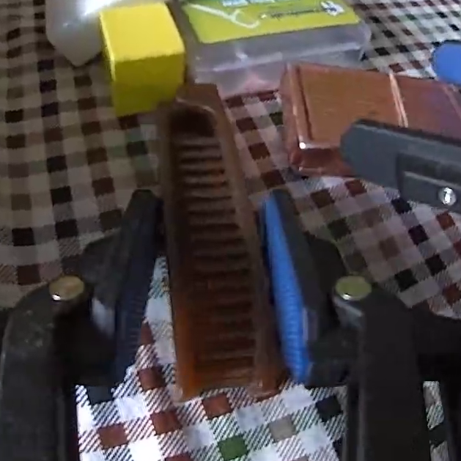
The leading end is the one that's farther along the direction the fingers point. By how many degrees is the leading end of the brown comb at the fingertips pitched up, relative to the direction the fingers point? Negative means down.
32

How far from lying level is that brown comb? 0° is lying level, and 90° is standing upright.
2°.

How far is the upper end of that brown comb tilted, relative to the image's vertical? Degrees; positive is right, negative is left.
-9

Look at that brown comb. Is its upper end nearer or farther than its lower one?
Farther.

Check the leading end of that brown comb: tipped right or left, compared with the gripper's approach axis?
Left.

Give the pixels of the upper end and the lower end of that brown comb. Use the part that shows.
x=187, y=84 and x=239, y=400

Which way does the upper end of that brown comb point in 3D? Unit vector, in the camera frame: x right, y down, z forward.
[-0.17, -0.90, 0.41]

